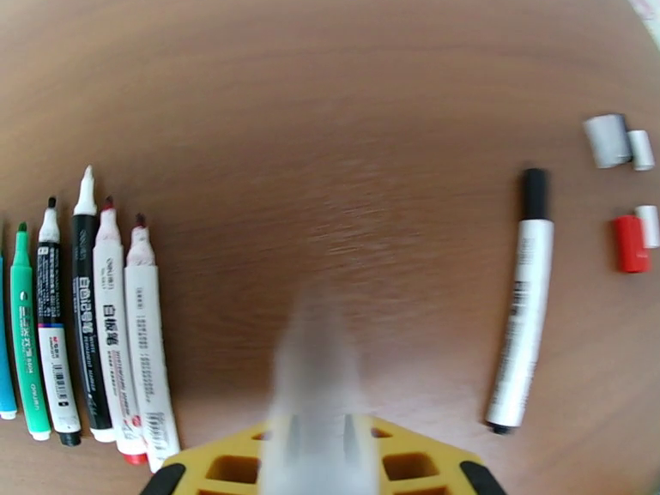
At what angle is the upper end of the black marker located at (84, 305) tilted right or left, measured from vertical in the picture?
left by 3°

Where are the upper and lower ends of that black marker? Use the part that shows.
(89, 166) and (105, 442)

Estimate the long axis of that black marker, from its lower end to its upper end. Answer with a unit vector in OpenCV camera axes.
(-0.11, -0.98, 0.17)

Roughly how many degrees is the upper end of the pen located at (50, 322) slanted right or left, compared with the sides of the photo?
left by 5°

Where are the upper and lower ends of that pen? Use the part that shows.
(52, 196) and (72, 445)

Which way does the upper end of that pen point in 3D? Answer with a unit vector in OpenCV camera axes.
(-0.11, -0.98, 0.16)

